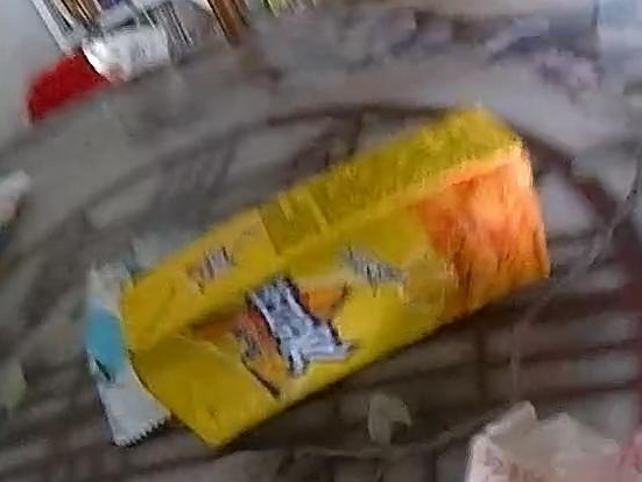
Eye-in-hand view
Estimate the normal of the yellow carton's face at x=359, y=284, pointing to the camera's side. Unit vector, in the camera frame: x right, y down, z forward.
[0.23, 0.49, -0.84]
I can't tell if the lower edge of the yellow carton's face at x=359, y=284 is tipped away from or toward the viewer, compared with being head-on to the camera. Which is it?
away
